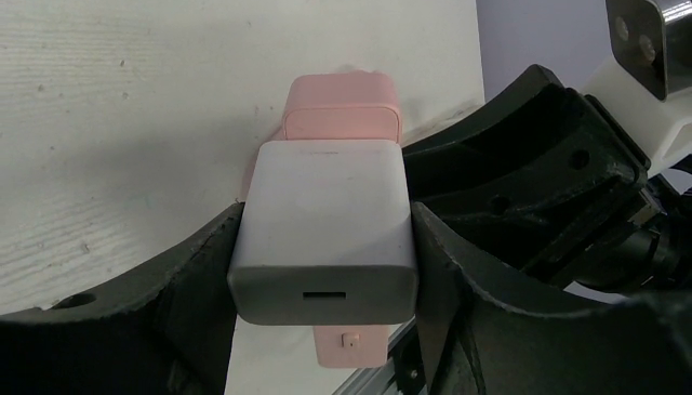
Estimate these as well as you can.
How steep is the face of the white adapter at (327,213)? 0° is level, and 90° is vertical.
67°
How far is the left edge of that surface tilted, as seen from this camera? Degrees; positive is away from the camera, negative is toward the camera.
4
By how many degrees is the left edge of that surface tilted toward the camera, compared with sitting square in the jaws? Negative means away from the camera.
-1
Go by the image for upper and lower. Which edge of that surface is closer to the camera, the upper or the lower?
Lower
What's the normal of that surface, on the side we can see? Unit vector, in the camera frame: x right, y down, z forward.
x=-0.02, y=-0.69, z=-0.73
